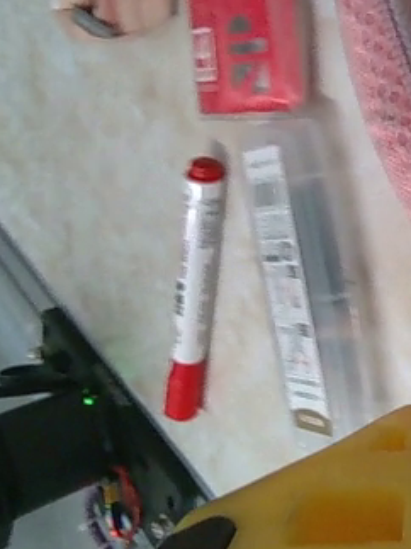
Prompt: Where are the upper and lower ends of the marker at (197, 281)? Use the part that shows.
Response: (210, 149) and (184, 420)

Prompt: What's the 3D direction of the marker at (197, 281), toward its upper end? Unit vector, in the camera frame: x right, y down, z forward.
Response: (0.07, -0.85, -0.53)

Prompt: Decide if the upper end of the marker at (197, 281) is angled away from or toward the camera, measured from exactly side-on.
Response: toward

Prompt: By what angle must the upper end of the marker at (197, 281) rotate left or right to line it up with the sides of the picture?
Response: turn it left by 5°

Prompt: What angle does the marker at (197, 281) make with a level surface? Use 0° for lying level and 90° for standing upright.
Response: 0°

